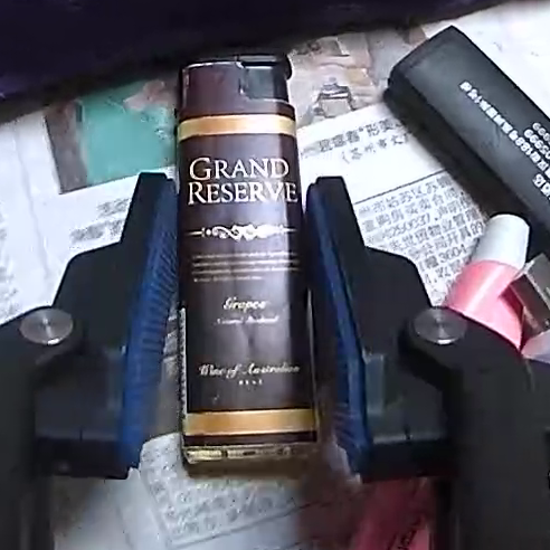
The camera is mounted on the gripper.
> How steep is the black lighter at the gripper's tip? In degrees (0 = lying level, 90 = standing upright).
3 degrees
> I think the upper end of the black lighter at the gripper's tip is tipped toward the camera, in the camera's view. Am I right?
Nope
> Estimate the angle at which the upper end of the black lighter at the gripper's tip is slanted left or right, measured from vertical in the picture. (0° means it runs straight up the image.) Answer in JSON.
{"direction": "left", "degrees": 1}
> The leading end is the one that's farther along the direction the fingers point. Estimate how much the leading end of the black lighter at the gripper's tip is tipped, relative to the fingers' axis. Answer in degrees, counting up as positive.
40
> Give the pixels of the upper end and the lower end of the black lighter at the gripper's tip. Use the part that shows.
<243, 54> and <247, 466>
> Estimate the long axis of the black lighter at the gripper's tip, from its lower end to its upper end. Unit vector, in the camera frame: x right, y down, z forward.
[-0.03, -0.97, 0.23]
